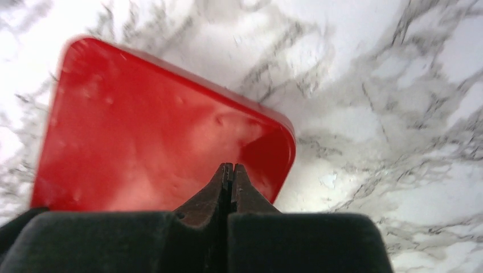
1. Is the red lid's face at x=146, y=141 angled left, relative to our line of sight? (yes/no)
Yes.
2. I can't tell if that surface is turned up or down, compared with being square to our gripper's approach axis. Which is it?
Up.
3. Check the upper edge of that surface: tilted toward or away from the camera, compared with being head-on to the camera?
Toward the camera.
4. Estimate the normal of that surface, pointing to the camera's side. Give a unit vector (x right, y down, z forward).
(-0.17, 0.19, -0.97)
